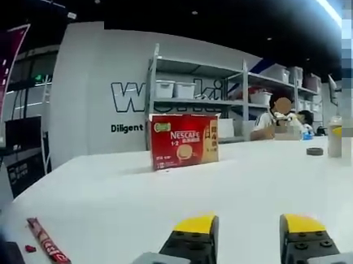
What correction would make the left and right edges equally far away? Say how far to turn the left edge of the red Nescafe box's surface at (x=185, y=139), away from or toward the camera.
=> Turn it 21 degrees away from the camera.
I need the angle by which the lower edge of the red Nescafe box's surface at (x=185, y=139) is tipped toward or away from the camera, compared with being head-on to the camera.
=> 4 degrees away from the camera.
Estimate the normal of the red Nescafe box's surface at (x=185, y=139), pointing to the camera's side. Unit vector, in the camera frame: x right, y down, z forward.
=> (0.31, 0.03, -0.95)
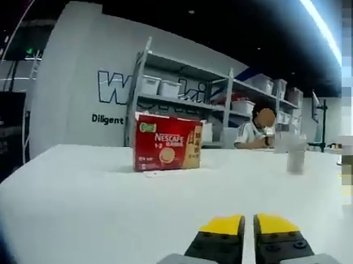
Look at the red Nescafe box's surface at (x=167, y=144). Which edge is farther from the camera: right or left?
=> The right edge.
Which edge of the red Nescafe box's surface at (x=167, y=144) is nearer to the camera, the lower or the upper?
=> The upper edge.
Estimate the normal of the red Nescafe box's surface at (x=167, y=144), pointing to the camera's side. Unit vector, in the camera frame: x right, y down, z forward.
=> (0.42, 0.07, -0.90)
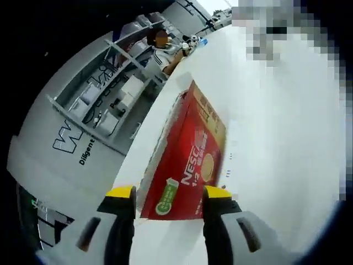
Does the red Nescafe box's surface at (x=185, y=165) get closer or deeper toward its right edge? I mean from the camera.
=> Deeper.
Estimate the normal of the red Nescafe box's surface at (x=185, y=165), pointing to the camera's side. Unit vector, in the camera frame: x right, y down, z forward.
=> (0.72, -0.09, -0.69)
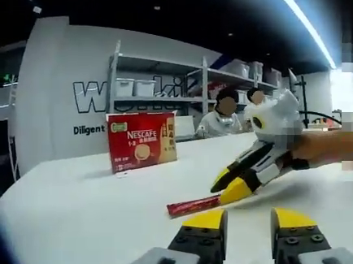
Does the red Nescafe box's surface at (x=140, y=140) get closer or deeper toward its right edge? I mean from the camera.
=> Deeper.
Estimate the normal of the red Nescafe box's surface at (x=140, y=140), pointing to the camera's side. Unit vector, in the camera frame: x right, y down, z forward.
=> (0.51, 0.02, -0.86)
